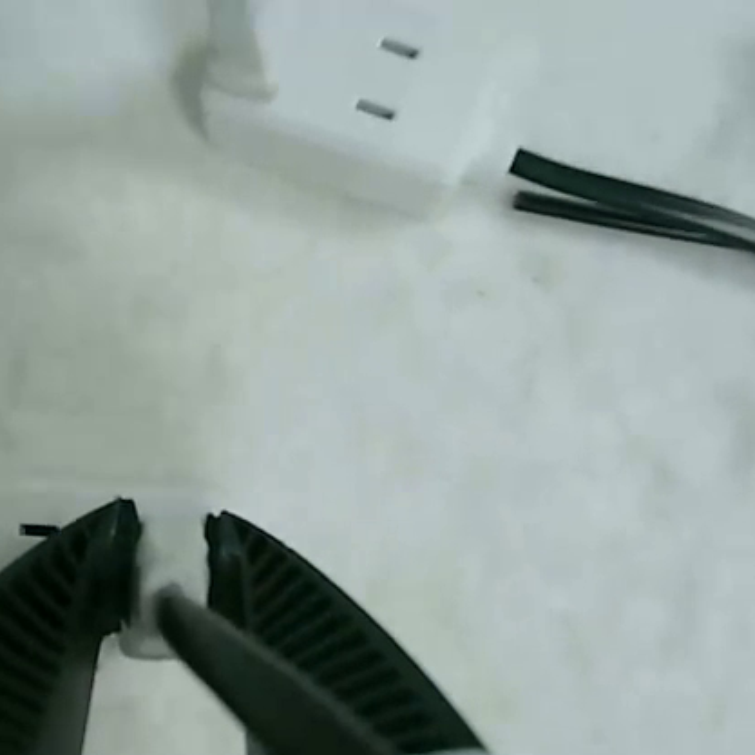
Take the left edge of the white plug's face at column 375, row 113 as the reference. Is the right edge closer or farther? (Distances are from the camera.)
Farther

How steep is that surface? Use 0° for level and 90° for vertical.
1 deg

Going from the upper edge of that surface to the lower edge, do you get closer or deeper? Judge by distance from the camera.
Closer

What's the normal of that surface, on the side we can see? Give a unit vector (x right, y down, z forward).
(0.16, -0.17, -0.97)

